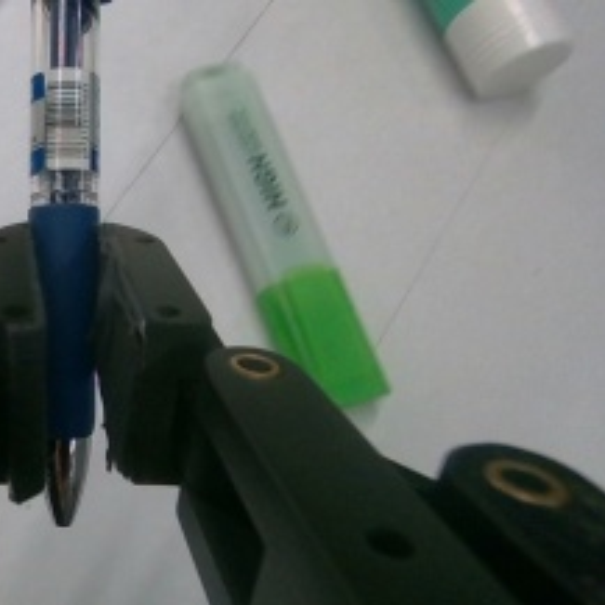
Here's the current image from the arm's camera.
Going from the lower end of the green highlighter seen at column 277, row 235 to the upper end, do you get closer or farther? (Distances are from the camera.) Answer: Farther.
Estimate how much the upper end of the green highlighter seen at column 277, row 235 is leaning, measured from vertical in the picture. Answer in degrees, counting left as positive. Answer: 24
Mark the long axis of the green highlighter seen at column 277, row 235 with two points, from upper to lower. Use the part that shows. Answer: column 201, row 67 and column 352, row 406
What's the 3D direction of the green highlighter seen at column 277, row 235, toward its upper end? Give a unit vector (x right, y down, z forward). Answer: x=-0.37, y=-0.90, z=0.24
